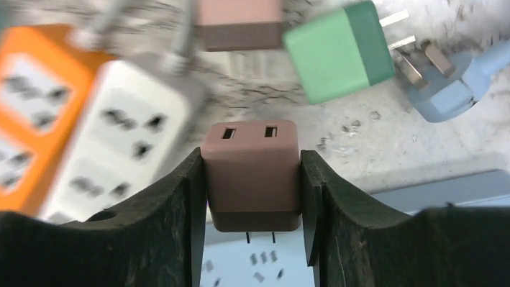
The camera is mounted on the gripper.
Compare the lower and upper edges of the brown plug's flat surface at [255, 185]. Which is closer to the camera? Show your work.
Normal (right, down, forward): (-0.10, 0.44, -0.89)
Result: upper

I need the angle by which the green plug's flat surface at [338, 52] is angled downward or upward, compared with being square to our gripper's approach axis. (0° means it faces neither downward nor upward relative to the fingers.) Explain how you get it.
Normal (right, down, forward): (-0.15, 0.38, -0.91)
Fingers: (0.02, -0.82, 0.57)
Result: up by 32°

